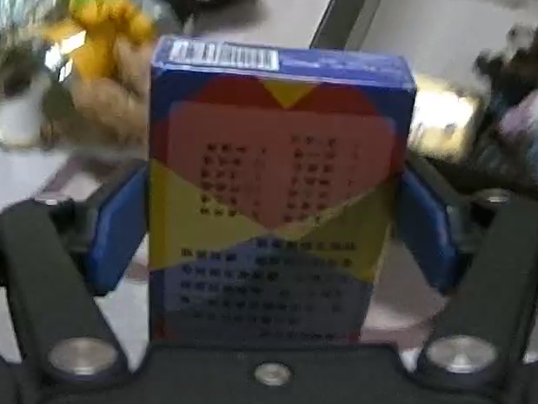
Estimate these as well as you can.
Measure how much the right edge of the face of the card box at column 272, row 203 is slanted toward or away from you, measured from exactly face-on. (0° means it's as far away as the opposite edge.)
1 degree away from me
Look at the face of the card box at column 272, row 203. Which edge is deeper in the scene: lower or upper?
the lower edge
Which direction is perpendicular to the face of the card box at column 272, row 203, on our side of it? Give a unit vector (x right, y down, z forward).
(0.01, 0.53, -0.85)
